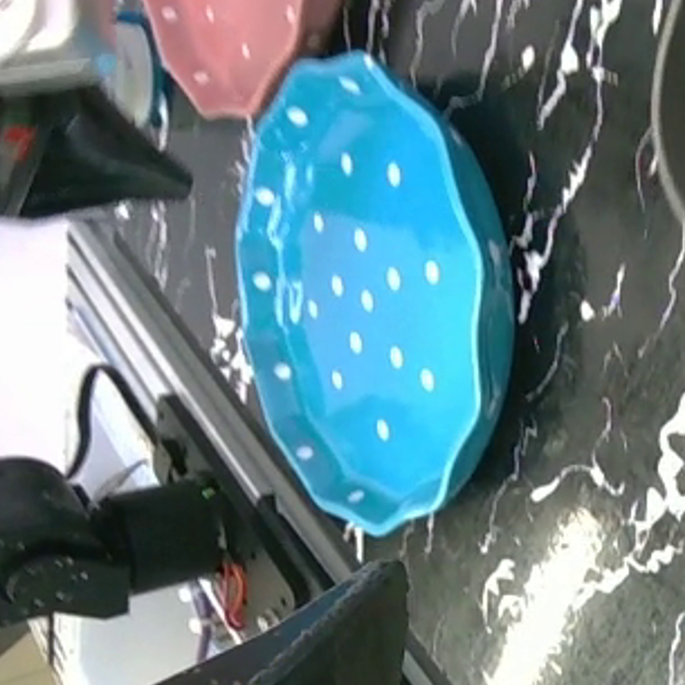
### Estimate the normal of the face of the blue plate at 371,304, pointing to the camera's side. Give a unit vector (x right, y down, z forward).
x=-0.86, y=0.10, z=-0.50

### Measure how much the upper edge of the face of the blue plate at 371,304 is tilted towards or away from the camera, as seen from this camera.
8° towards the camera

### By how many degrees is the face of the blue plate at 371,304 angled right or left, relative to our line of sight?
58° left

